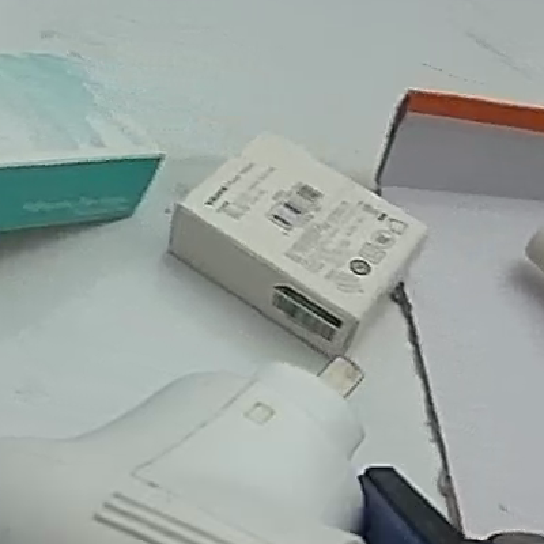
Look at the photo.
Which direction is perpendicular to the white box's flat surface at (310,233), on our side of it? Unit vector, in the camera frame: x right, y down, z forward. (0.21, -0.64, -0.74)
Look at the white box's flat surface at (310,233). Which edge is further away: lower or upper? upper
